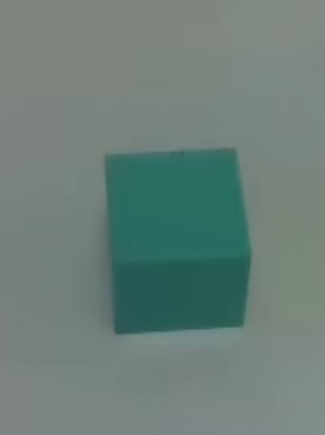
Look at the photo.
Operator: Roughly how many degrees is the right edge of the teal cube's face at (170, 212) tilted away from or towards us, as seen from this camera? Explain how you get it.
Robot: Normal (right, down, forward): [0.01, -0.62, -0.79]
Result: Away from us by 1 deg.
